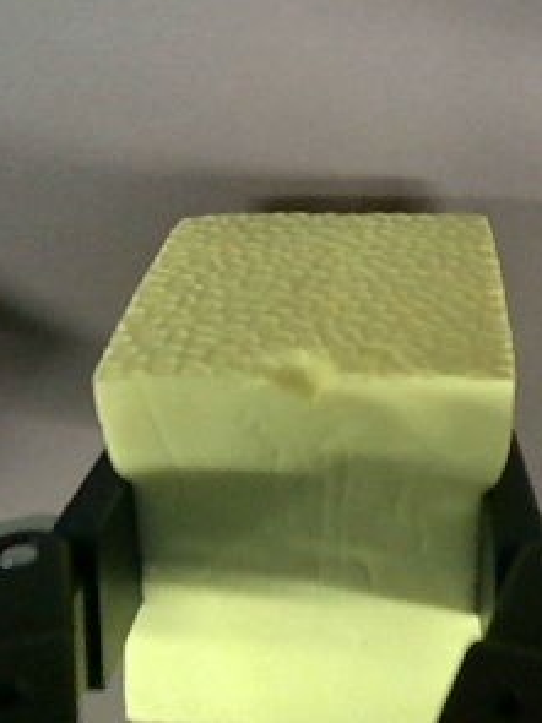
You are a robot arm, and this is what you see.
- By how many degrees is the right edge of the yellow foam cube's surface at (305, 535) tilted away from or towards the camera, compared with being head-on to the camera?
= towards by 7 degrees
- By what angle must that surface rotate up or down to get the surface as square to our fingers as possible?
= turn it up by 13 degrees
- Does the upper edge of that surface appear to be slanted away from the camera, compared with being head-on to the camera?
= nope
